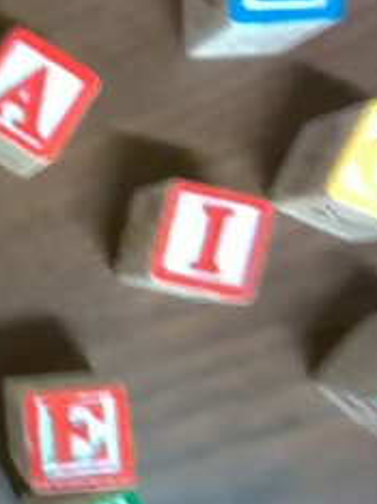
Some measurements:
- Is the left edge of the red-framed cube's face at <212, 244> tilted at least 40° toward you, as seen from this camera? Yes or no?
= no
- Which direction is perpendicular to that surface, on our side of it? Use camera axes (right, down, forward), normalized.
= x=0.40, y=-0.03, z=-0.92
